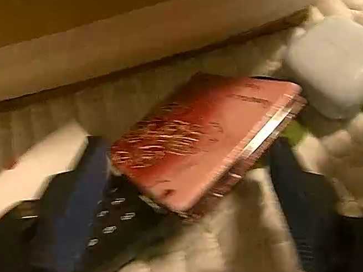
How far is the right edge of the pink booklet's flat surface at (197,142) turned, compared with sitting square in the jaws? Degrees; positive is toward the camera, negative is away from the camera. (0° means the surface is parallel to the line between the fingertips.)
27
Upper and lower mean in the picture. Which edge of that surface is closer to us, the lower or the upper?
The lower edge
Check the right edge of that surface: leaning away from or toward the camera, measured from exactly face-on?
Toward the camera
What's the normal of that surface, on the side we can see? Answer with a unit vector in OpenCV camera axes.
[-0.45, -0.72, -0.53]
